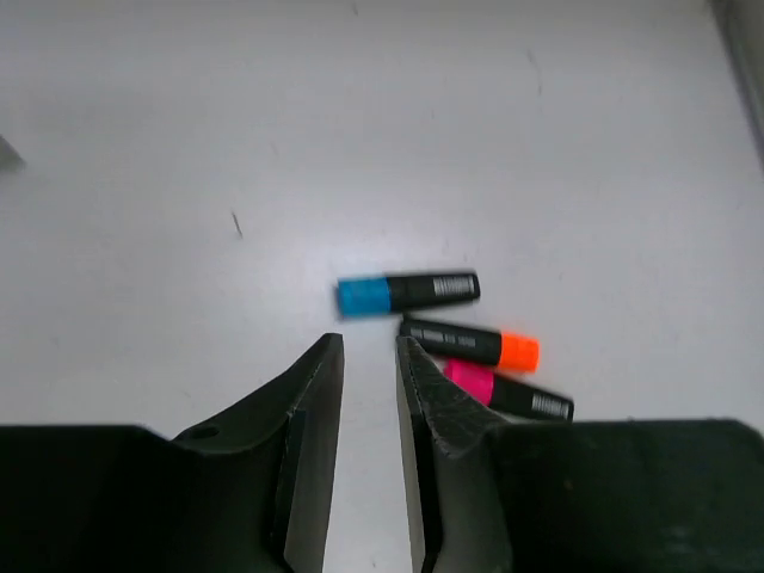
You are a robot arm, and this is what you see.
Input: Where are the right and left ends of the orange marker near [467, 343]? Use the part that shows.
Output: [539, 359] and [399, 328]
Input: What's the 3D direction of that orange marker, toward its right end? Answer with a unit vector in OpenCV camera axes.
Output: [0.96, 0.22, 0.19]
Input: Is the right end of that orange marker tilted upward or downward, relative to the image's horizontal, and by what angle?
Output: Down by 12°
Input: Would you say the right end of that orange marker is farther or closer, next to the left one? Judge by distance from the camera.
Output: Farther
